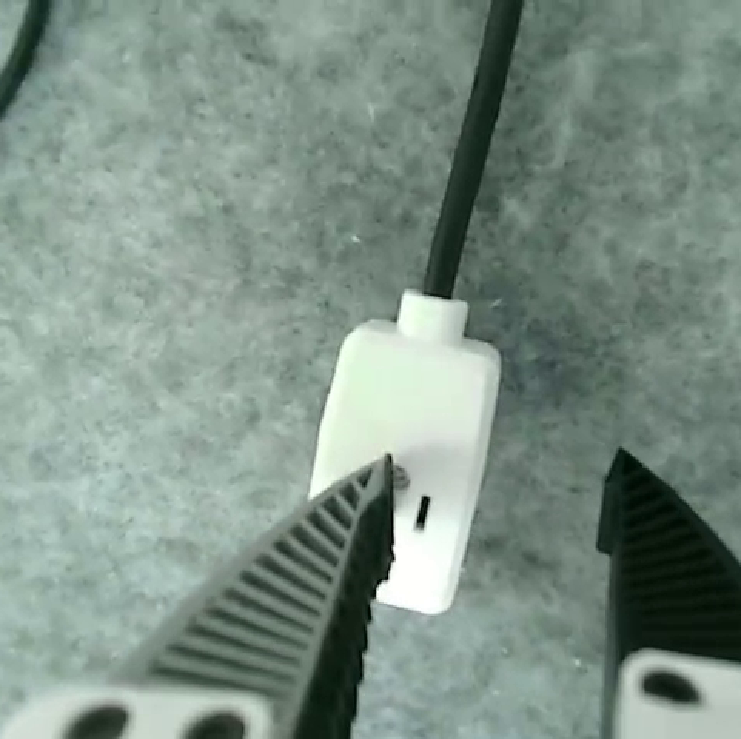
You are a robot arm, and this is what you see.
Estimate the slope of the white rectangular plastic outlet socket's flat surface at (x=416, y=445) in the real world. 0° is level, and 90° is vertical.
4°.

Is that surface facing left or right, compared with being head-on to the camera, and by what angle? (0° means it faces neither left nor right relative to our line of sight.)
Left by 11°.

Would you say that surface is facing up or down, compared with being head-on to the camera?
Down.

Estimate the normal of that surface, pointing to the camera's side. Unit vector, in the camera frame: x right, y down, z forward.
x=-0.24, y=0.21, z=-0.95

